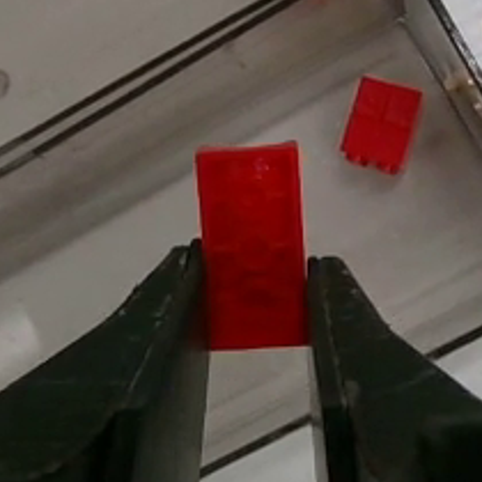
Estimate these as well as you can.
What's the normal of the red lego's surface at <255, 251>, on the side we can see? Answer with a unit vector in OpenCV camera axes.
[-0.04, 0.24, -0.97]
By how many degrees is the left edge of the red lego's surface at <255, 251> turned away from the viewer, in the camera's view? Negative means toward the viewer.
2
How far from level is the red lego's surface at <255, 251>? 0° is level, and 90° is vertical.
17°.
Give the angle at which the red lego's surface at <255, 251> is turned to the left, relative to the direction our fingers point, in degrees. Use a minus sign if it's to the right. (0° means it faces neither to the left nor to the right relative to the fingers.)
-1
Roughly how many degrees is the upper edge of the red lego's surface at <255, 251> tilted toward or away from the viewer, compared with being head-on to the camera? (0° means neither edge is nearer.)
Toward by 15°.
